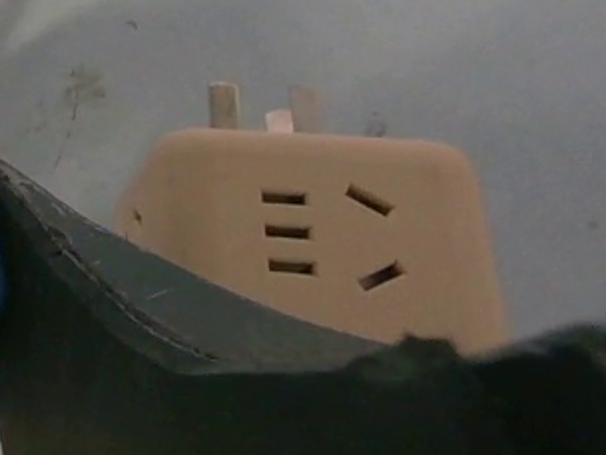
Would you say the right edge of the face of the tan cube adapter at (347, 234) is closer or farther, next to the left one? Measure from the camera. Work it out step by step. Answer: Normal (right, down, forward): [0.35, -0.29, -0.89]
Result: farther
